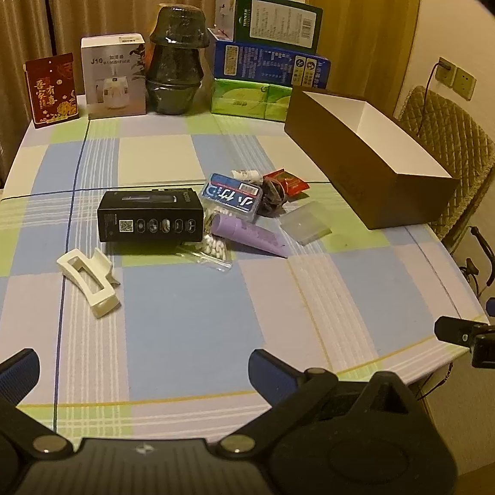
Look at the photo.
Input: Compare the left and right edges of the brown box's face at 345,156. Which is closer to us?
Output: Right
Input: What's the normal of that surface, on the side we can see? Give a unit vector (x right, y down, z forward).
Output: [-0.92, 0.13, -0.38]
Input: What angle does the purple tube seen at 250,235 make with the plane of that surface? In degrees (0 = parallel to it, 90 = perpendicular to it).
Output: 64 deg
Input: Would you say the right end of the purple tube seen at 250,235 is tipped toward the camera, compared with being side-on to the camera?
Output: No
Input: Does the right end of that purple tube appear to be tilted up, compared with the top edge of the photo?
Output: No
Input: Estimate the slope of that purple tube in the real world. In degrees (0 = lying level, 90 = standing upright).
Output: 22 deg
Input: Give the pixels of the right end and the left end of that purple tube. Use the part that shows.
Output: 289,250 and 212,220
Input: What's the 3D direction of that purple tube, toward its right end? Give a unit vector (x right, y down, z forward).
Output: [0.81, 0.29, 0.51]
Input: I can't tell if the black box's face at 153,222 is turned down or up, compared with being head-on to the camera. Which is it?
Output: Down
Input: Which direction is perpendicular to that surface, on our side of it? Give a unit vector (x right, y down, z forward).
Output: [0.26, 0.39, -0.88]
